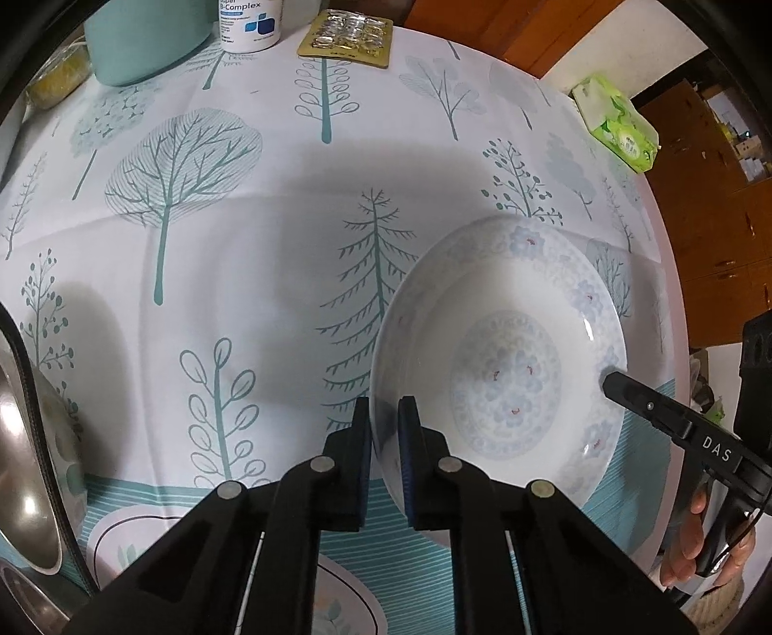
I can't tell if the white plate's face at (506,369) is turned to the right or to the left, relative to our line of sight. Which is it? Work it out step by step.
Normal (right, down, forward): [0.27, -0.08, -0.96]
Result: to the right
